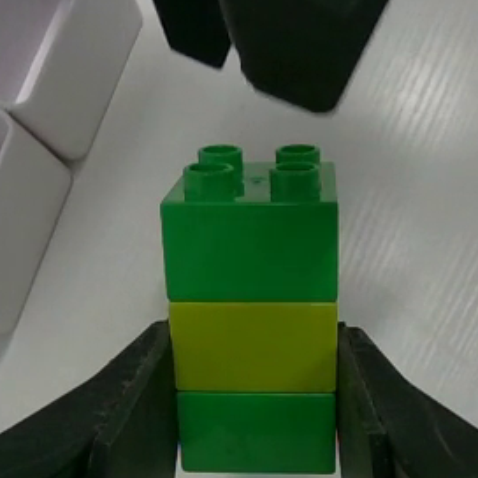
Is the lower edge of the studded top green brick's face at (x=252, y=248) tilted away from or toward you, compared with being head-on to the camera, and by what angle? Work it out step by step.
Normal (right, down, forward): [-0.11, 0.34, -0.93]
Result: 21° away
